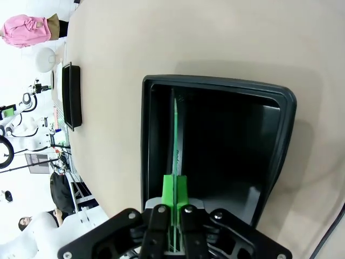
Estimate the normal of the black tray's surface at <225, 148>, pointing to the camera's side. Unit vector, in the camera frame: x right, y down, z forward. x=-0.76, y=0.15, z=-0.64
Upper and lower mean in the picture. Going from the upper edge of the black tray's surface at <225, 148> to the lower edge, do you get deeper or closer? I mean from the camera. Deeper.
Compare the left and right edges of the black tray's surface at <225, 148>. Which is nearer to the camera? Right.
